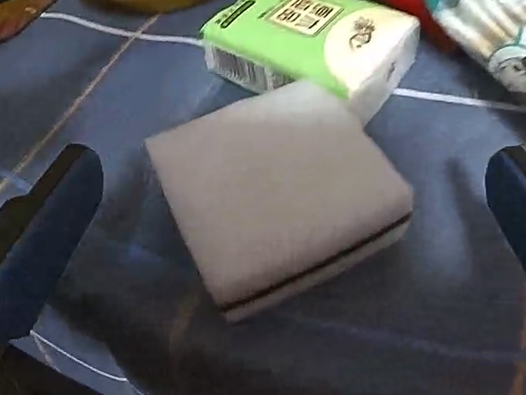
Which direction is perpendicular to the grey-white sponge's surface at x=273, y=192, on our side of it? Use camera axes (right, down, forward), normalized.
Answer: x=-0.14, y=-0.51, z=-0.85
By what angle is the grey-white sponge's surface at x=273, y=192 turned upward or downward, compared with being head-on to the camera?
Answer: Upward by 31°.
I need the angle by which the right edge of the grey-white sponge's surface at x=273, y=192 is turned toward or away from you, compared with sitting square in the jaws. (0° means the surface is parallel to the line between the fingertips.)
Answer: Toward me by 5°.
